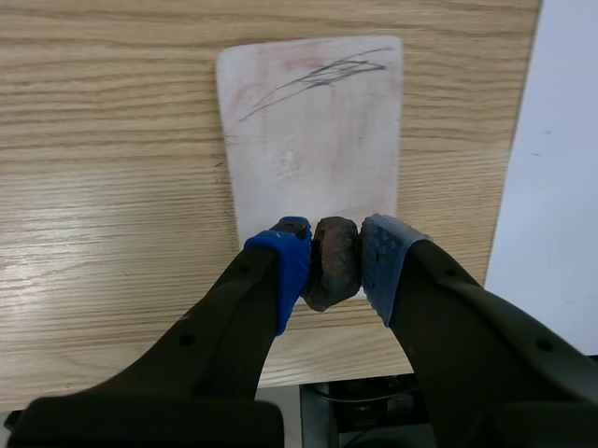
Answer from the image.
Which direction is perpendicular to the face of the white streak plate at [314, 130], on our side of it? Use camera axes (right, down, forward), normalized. [0.11, 0.40, -0.91]
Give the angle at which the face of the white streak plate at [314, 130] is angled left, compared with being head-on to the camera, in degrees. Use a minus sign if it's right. -9
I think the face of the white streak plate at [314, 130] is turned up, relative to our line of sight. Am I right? Nope
